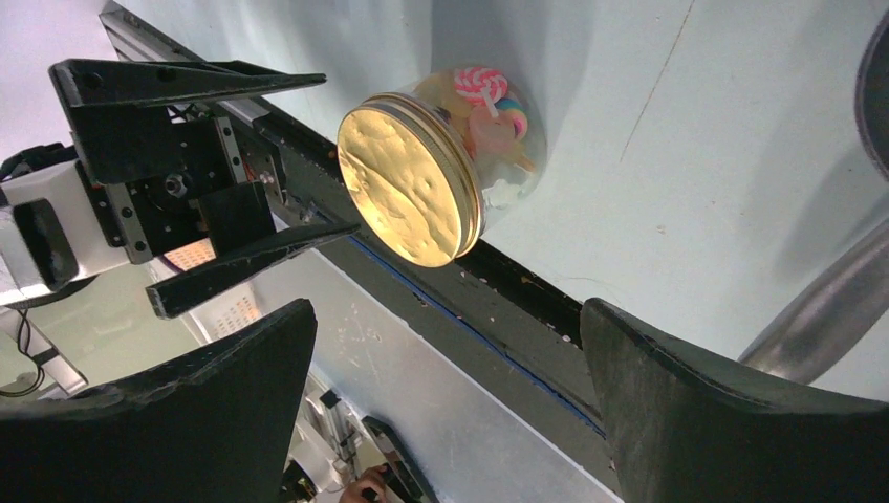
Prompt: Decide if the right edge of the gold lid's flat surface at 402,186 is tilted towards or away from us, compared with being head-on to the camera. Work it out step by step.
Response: Normal (right, down, forward): [-0.67, 0.52, -0.54]
Result: Towards

